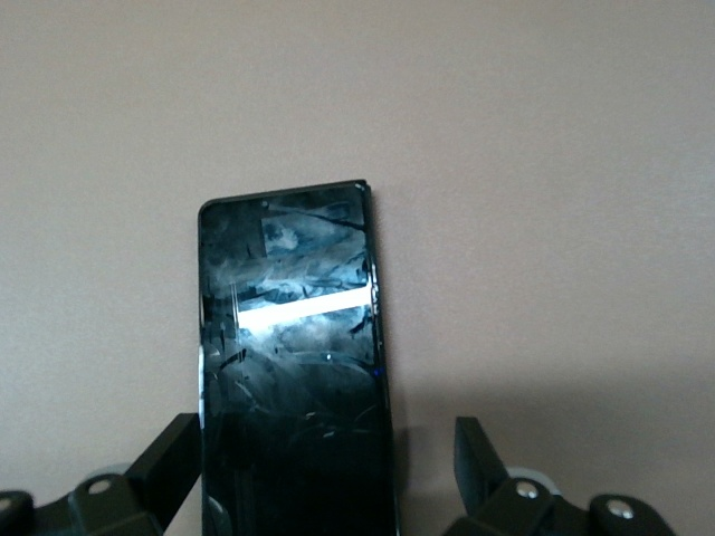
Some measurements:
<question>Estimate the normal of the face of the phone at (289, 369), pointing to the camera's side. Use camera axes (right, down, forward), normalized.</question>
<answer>[-0.09, -0.19, -0.98]</answer>
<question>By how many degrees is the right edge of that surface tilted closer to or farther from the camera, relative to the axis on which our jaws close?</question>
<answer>closer to the camera by 5°</answer>
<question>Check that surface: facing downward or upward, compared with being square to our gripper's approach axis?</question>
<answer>upward</answer>
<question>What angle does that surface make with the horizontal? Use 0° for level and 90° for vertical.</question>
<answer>2°</answer>
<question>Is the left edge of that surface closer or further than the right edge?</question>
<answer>further</answer>
